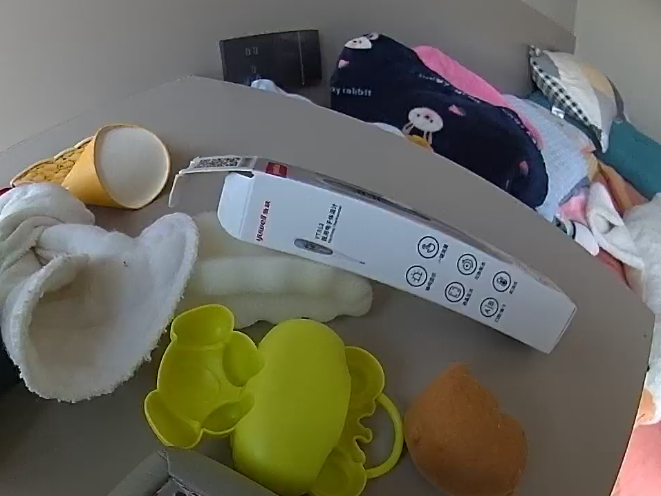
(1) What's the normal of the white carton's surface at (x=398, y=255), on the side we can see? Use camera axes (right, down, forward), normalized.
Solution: x=0.09, y=0.28, z=-0.96
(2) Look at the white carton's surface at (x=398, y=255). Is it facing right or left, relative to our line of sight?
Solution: right
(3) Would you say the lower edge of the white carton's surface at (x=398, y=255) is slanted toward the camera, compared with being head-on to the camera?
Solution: no
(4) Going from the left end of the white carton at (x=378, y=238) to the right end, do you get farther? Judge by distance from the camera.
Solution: yes
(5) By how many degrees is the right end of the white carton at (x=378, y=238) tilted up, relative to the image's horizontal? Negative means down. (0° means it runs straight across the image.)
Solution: -21
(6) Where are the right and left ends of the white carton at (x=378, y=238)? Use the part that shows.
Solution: (x=565, y=333) and (x=175, y=180)
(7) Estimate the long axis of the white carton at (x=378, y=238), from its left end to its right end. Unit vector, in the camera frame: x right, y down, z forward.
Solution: x=0.94, y=0.30, z=0.16
